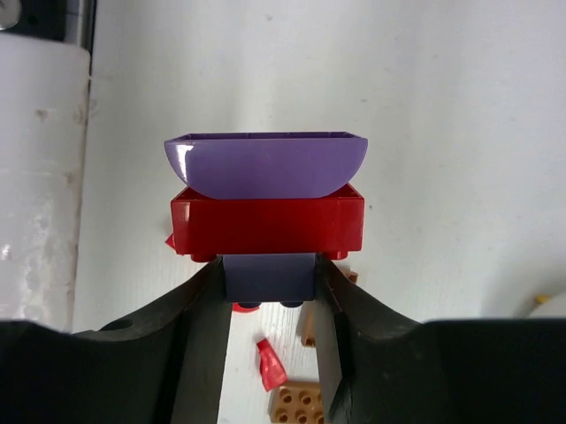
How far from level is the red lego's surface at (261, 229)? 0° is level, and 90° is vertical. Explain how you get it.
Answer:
Normal (right, down, forward): (0.03, 0.33, -0.94)
Up: (0.20, 0.07, -0.98)
Result: 18°
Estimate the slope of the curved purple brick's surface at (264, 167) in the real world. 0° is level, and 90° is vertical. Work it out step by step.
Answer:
Normal (right, down, forward): (0.03, 0.38, -0.92)
Up: (0.20, 0.07, -0.98)
Result: 20°
